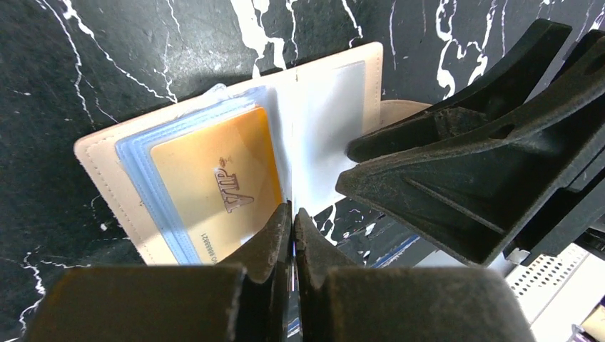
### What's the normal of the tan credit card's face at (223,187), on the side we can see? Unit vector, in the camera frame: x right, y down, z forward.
(0.53, 0.41, -0.74)

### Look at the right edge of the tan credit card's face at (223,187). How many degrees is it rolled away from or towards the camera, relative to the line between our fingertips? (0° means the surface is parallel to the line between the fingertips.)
Away from the camera by 31 degrees.

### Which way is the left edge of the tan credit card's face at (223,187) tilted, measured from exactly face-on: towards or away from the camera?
Towards the camera.

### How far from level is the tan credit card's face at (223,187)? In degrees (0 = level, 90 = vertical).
3 degrees.

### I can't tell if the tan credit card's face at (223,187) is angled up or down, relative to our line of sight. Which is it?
Down.

